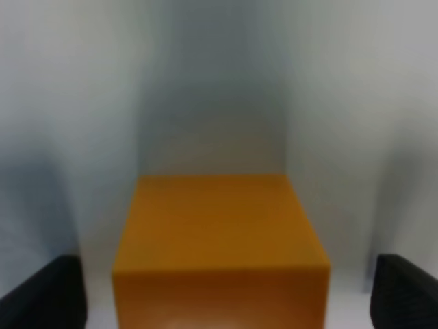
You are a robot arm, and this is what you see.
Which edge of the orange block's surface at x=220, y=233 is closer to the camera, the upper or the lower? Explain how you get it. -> Normal (right, down, forward): [0.02, -0.91, -0.42]
Result: the lower edge
